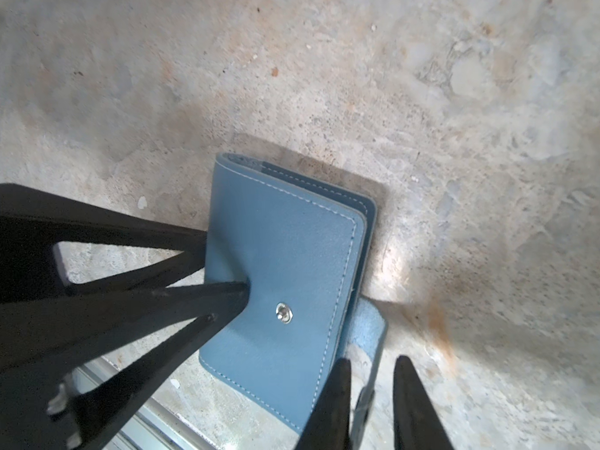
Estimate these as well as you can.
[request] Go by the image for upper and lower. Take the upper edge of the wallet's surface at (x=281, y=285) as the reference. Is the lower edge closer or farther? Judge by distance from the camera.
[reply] farther
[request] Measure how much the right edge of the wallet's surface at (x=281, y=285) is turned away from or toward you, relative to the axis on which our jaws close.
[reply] 23° toward me
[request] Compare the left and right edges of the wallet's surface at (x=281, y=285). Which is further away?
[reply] the left edge
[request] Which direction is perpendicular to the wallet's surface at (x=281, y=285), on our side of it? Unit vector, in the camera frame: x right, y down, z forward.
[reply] [-0.57, 0.21, -0.79]
